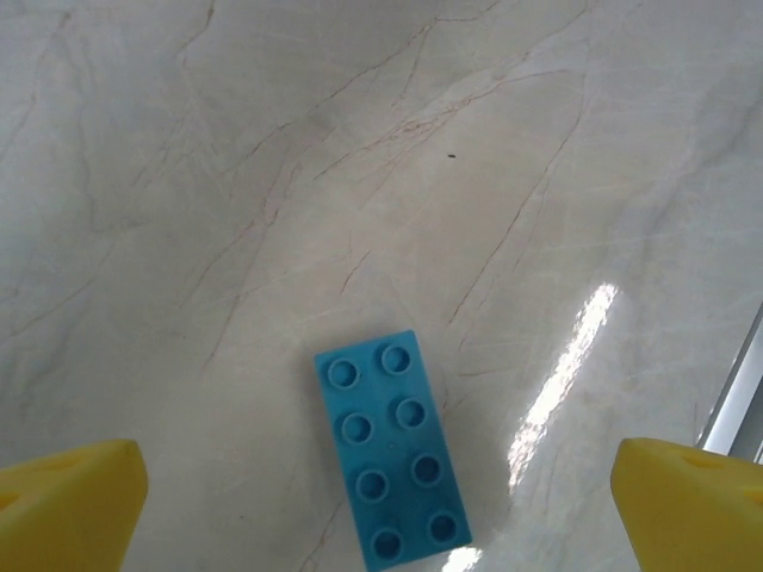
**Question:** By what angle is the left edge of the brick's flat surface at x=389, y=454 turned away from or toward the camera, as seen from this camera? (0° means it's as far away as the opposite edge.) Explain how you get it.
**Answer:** Normal (right, down, forward): x=0.02, y=-0.21, z=-0.98
Result: 2 degrees toward

